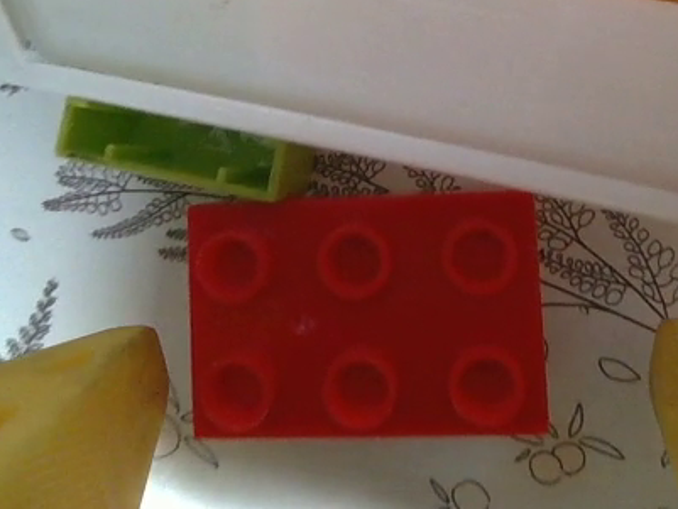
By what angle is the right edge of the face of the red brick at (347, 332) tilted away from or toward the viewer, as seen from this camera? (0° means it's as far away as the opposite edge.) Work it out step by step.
Normal (right, down, forward): [-0.21, 0.14, -0.97]
Result: 12° toward

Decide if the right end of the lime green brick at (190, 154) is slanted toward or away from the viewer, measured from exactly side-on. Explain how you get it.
Ends: right (309, 180); left (59, 126)
Axis, left to right (right, down, forward): [0.97, 0.22, -0.13]
Result: toward

